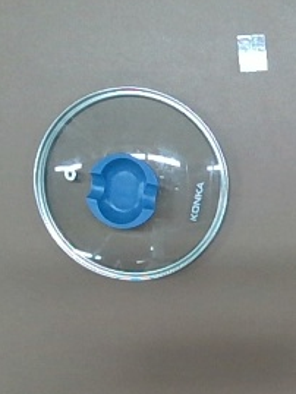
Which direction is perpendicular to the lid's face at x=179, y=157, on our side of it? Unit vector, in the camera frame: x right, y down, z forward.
x=-0.13, y=0.07, z=-0.99
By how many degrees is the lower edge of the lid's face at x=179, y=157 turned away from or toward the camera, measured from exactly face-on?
0 deg
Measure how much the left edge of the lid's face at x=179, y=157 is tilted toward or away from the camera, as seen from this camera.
4 deg away from the camera
